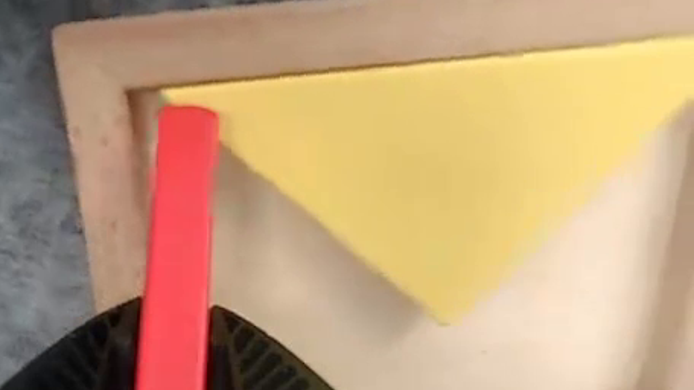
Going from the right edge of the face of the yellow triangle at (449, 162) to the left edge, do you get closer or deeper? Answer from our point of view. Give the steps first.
Normal (right, down, forward): x=0.30, y=0.34, z=-0.89
Result: Closer.
